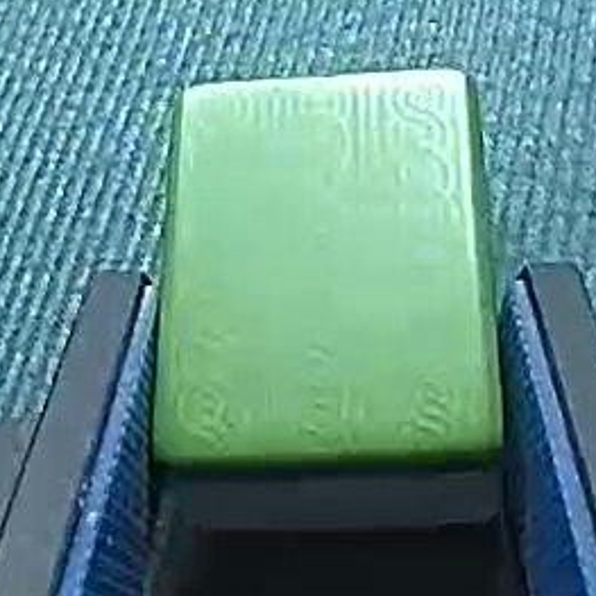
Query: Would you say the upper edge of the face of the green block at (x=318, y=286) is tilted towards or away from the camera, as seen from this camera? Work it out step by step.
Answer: Normal (right, down, forward): (-0.12, -0.44, -0.89)
Result: away
